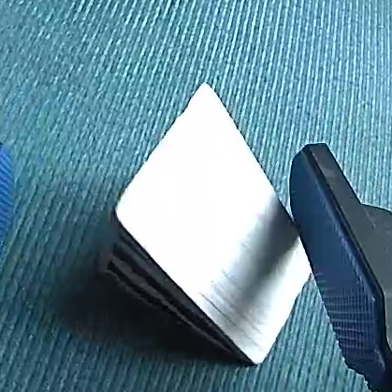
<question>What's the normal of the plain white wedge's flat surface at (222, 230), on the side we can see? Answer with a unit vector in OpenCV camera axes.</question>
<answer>[0.74, 0.08, -0.67]</answer>
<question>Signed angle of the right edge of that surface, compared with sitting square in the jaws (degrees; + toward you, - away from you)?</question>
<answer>-42</answer>
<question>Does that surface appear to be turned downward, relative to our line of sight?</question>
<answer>Yes</answer>
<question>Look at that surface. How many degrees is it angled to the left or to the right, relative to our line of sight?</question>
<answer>Right by 51 deg</answer>
